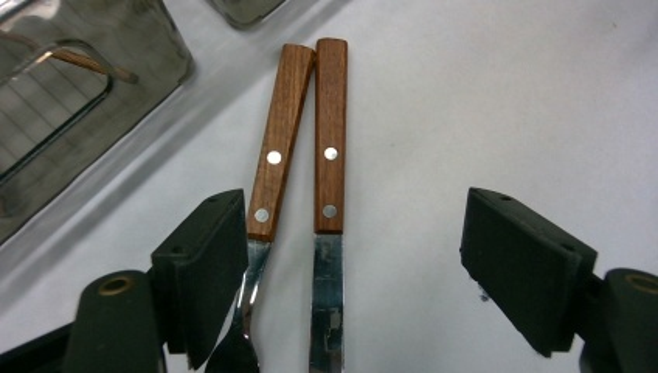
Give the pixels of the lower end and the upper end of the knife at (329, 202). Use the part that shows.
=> (326, 372) and (332, 39)
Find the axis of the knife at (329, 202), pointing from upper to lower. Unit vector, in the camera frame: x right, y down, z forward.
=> [-0.02, 0.99, -0.16]
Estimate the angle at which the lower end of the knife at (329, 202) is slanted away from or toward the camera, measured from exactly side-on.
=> 8° toward
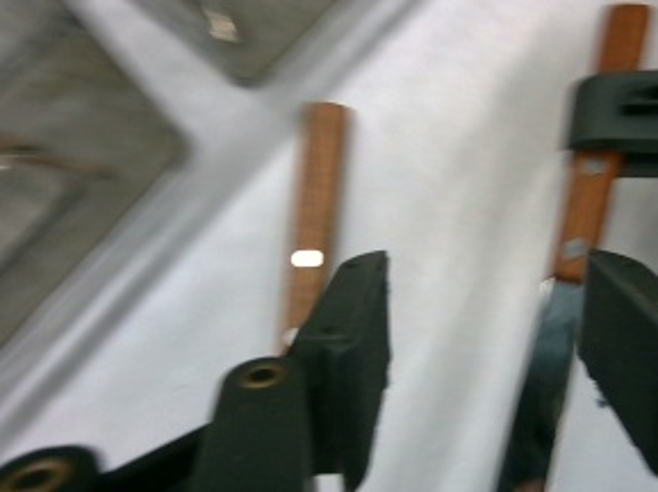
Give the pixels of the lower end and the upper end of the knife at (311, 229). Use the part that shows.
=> (292, 355) and (332, 103)
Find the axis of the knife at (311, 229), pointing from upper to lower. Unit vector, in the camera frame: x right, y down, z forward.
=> [-0.14, 0.96, -0.23]
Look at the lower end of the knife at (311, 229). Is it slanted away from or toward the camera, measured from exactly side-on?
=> Toward
